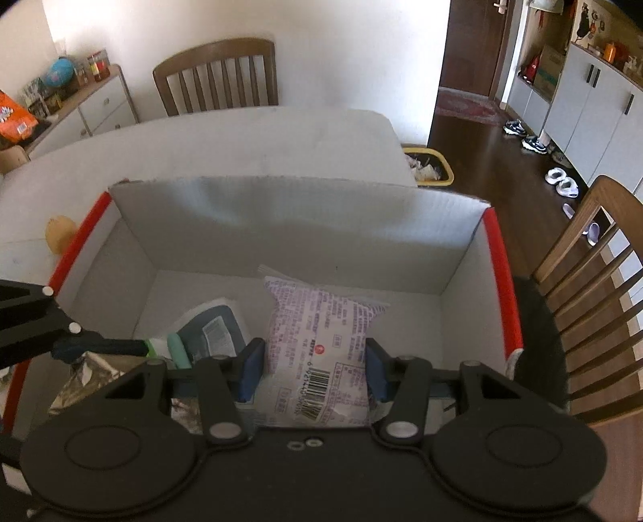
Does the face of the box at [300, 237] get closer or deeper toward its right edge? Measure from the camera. closer
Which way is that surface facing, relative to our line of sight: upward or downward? down
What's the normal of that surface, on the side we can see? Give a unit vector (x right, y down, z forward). (-0.12, 0.77, -0.62)
